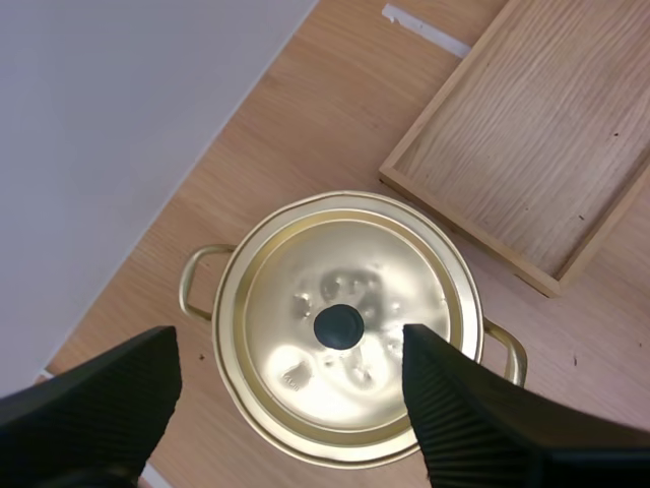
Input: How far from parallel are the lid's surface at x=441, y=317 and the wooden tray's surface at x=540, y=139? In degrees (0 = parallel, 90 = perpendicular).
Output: 0°
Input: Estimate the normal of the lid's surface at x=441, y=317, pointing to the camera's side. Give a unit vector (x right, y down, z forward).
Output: x=-0.20, y=-0.12, z=-0.97
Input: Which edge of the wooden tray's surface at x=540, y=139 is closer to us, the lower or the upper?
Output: lower
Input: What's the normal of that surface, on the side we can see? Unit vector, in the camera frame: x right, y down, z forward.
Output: x=-0.19, y=-0.12, z=-0.97
